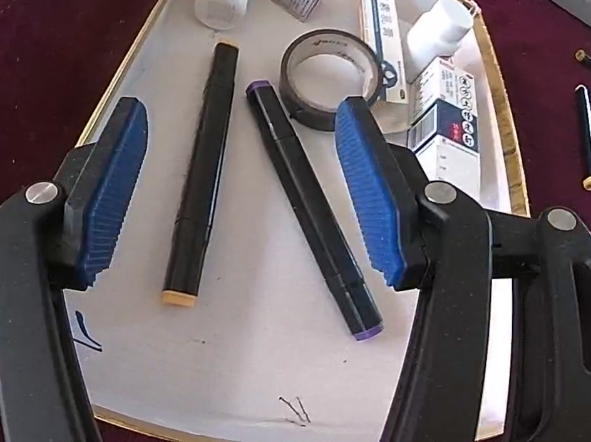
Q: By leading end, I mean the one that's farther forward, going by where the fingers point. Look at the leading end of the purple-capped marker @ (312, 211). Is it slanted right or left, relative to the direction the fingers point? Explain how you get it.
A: Ends: upper (252, 82); lower (372, 336)
Axis, lower to upper (right, down, forward): (-0.40, -0.91, 0.14)
Fingers: (-0.12, -0.70, 0.71)
Result: Left
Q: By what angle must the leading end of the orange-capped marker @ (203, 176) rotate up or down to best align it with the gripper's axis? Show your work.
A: Ends: upper (229, 44); lower (177, 306)
Axis, lower to upper (right, down, forward): (0.05, -0.93, 0.36)
Fingers: (-0.12, -0.70, 0.71)
Result: Turn it 25 degrees down
